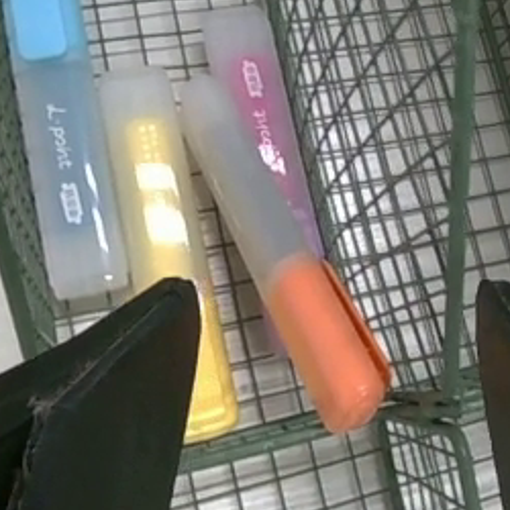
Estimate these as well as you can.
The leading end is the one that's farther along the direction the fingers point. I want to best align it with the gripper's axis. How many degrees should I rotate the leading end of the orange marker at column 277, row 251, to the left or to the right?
Turn it to the right by 27 degrees.
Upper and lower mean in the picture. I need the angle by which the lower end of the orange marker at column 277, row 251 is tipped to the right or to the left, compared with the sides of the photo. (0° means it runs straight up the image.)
To the right by 28 degrees.
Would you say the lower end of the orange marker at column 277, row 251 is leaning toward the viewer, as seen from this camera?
Yes.
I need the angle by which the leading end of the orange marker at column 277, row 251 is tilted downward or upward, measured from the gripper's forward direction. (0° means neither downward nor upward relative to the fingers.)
Upward by 3 degrees.
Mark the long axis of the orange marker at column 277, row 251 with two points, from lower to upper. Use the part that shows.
column 368, row 421 and column 187, row 81
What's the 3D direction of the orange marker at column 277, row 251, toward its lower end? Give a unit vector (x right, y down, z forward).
x=0.38, y=0.75, z=-0.54
